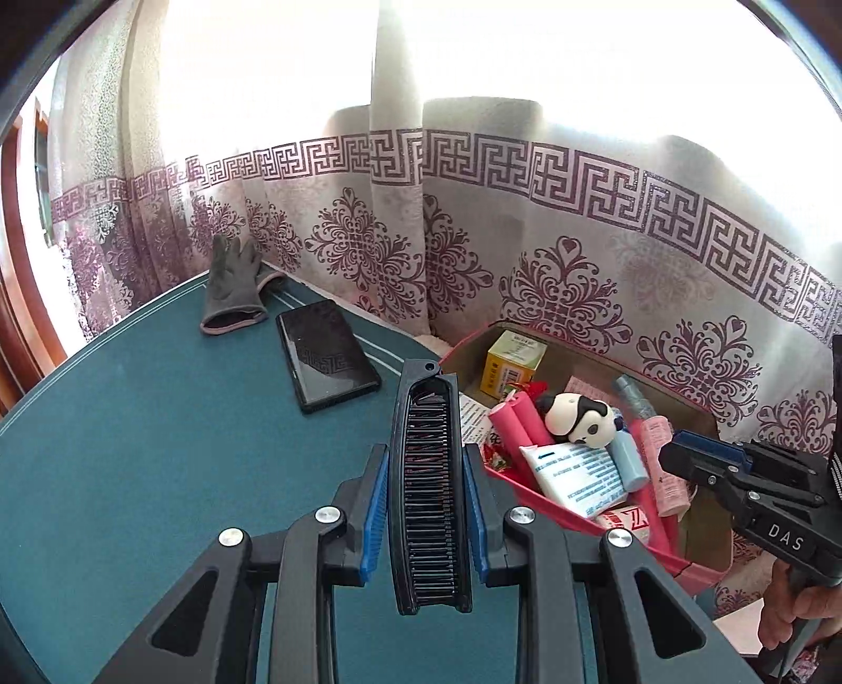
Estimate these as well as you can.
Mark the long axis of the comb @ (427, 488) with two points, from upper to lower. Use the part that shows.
(425, 359) and (429, 615)
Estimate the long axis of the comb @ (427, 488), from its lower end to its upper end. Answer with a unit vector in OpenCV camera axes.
(0.00, -0.72, 0.69)
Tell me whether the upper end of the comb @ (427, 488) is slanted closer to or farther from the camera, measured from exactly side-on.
Farther
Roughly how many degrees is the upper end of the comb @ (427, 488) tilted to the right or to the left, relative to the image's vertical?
1° left
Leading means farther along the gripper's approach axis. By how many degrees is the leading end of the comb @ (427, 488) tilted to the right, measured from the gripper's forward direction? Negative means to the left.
-1
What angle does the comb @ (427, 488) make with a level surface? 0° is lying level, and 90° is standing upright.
8°
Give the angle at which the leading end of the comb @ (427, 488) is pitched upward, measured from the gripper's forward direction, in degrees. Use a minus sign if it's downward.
36
